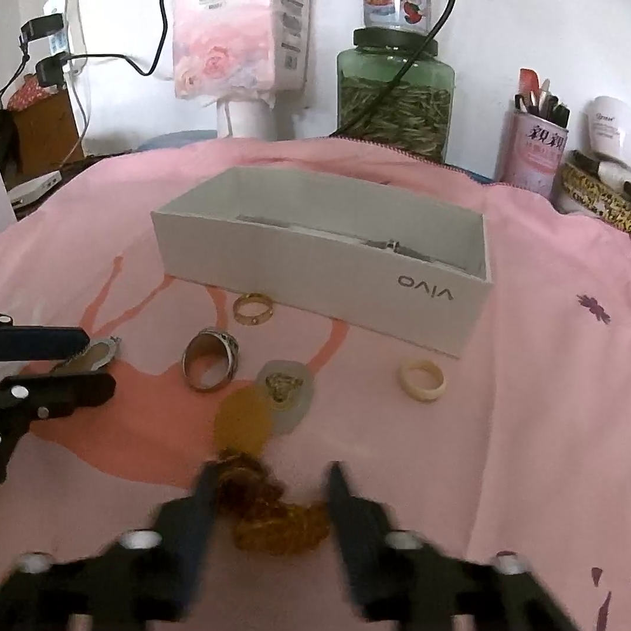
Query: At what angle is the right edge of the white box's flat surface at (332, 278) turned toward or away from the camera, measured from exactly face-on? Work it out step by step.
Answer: Normal (right, down, forward): x=-0.37, y=0.57, z=-0.73
Result: 23° toward
